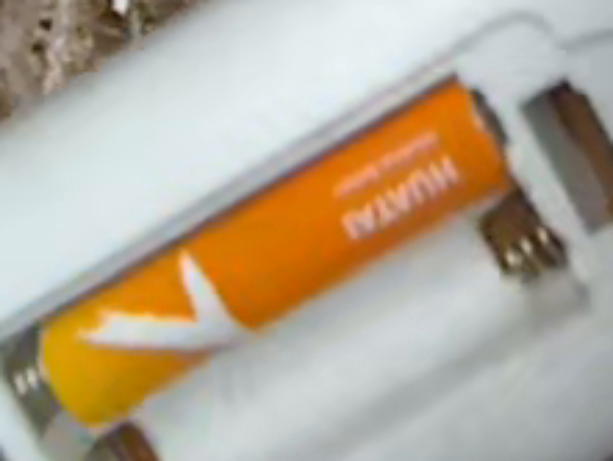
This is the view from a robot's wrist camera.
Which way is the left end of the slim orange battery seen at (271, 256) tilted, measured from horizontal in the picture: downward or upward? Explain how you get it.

Ends: left (33, 397); right (492, 125)
Result: down

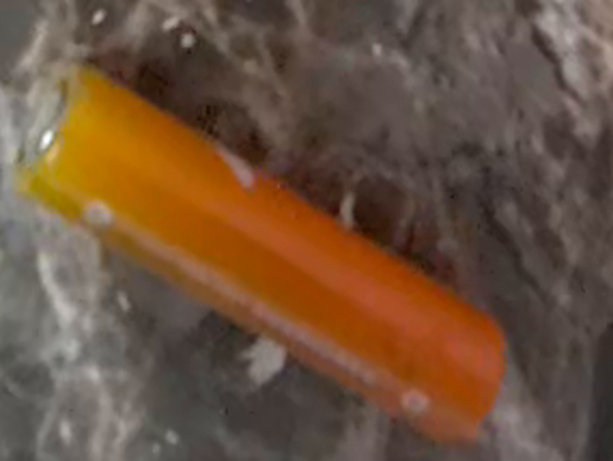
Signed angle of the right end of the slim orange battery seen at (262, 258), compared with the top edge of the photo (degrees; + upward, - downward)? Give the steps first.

Ends: right (494, 402); left (45, 123)
Result: -32

